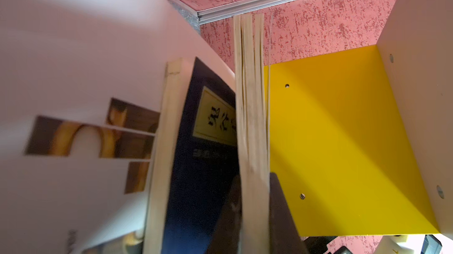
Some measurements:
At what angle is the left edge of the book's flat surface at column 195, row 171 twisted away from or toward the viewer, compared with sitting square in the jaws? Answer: 70° toward
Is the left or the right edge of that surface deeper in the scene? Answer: right
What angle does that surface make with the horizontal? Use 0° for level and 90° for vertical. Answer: 6°
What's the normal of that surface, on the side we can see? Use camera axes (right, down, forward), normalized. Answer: x=0.89, y=-0.02, z=-0.45
